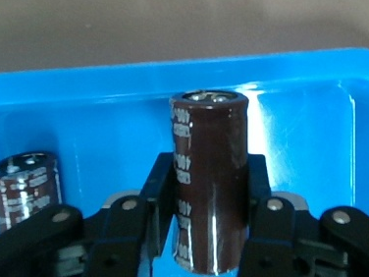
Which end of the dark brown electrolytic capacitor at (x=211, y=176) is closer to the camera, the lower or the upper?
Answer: Upper
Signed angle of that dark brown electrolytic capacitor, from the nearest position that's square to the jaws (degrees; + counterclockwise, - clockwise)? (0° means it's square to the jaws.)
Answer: -2
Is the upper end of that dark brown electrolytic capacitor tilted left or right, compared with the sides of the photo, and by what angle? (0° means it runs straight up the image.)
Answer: Right by 1 degree
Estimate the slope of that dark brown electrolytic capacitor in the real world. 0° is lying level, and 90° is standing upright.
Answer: 5 degrees
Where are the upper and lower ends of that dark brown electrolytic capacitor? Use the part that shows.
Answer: (x=213, y=90) and (x=210, y=273)
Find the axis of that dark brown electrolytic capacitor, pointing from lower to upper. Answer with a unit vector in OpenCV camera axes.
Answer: (0.00, -0.96, -0.28)
